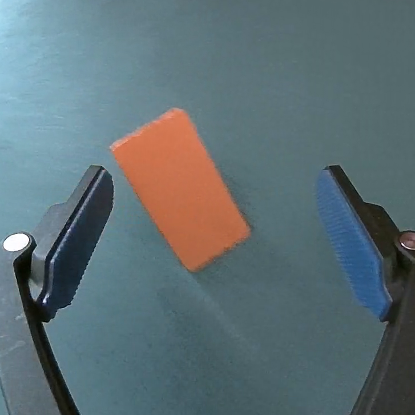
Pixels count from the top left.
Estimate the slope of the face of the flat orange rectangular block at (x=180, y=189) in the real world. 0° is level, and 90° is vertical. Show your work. Normal (right, down, forward): x=0.31, y=0.32, z=-0.89
Up: x=-0.03, y=-0.31, z=-0.95
Result: 42°
